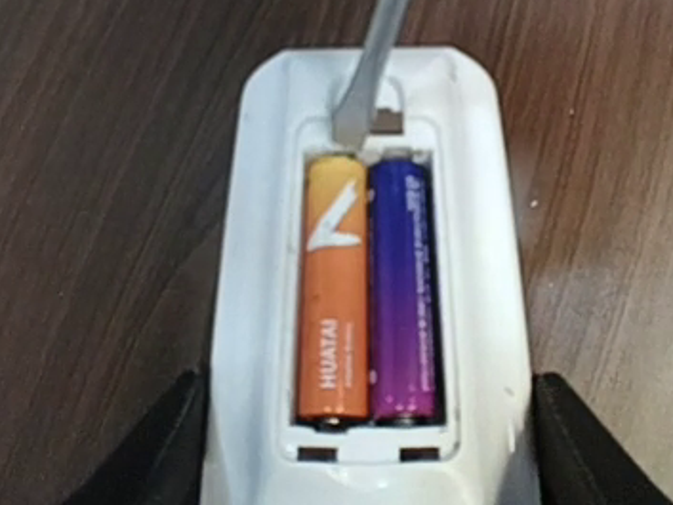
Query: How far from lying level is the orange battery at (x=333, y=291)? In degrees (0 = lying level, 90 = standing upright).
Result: 14°
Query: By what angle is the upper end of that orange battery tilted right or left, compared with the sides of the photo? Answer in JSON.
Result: {"direction": "right", "degrees": 2}
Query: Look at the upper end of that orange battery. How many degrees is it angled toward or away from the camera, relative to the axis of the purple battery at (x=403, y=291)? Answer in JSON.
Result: {"direction": "none", "degrees": 0}
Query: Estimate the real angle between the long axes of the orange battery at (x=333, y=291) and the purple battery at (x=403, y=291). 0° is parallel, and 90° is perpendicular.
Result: 0°
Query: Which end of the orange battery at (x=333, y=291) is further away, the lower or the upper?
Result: The upper end
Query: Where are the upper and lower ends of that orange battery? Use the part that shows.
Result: (x=337, y=156) and (x=329, y=426)
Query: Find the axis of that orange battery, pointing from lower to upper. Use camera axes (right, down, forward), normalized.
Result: [0.03, -0.92, 0.39]
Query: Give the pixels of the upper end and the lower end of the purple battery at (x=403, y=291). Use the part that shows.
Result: (x=400, y=160) and (x=405, y=422)
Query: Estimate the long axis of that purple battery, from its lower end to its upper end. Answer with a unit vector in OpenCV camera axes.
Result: [0.03, -0.92, 0.39]
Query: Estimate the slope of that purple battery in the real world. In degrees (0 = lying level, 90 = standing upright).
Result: 14°
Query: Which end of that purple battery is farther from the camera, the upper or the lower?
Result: The upper end
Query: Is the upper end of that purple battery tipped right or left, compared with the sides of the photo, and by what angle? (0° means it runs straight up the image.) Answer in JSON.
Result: {"direction": "left", "degrees": 1}
